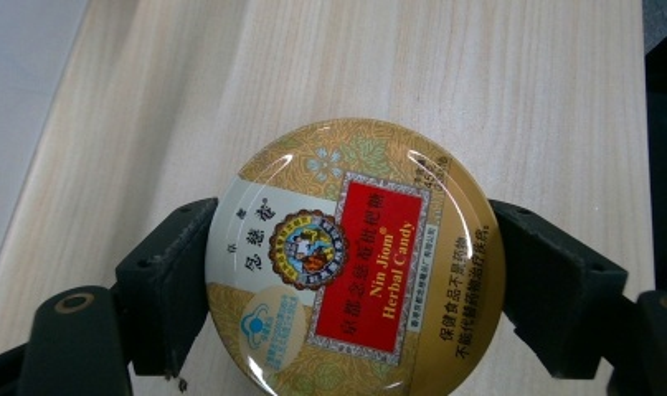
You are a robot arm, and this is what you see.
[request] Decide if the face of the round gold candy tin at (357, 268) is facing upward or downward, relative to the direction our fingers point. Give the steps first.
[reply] Normal (right, down, forward): [0.03, -0.11, -0.99]
Fingers: [-0.04, -0.30, 0.95]
Result: up
